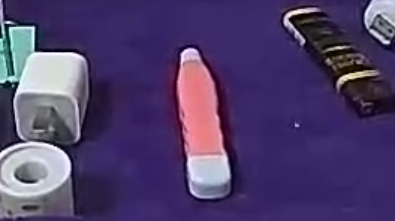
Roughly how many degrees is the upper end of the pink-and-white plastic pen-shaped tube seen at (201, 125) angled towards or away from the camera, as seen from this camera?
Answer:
49° away from the camera.
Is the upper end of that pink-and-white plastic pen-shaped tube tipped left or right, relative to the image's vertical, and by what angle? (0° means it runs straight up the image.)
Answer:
8° left.
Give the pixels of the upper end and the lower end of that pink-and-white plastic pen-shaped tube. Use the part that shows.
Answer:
(189, 49) and (211, 201)
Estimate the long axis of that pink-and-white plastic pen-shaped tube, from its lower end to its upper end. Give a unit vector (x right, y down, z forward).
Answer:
[-0.09, -0.64, 0.76]
